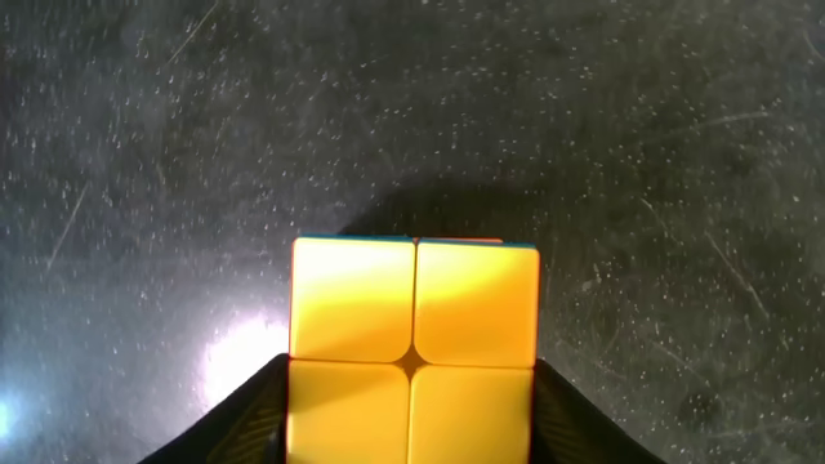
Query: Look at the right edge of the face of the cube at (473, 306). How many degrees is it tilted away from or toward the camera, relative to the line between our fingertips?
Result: 2 degrees away.
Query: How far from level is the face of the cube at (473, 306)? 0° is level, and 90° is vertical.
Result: 2 degrees.
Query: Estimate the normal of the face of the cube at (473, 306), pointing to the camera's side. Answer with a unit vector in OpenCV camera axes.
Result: x=0.03, y=-0.06, z=-1.00
